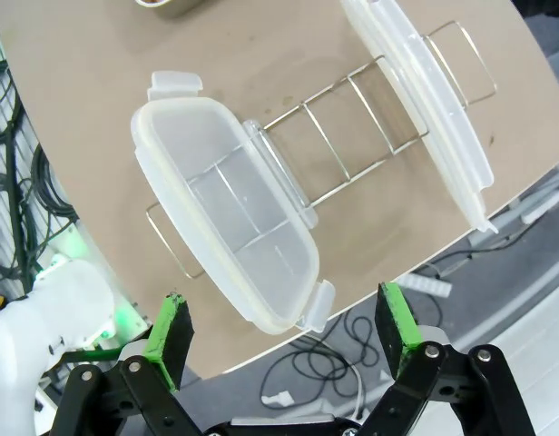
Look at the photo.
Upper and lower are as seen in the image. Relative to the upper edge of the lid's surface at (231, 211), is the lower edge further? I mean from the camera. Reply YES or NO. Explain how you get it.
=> Normal (right, down, forward): [0.80, -0.46, -0.38]
Result: NO
